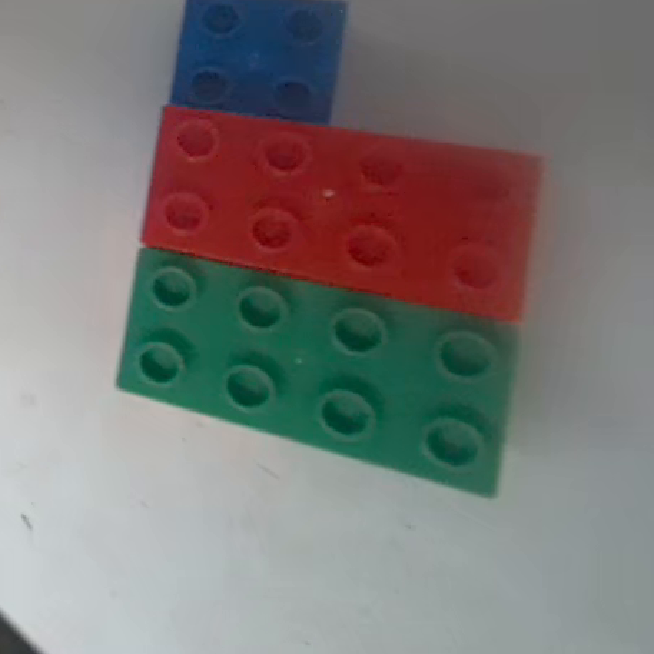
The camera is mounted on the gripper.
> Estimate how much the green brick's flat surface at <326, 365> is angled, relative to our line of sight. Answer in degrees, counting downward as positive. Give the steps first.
Normal (right, down, forward): (0.08, -0.07, -0.99)
Result: -3
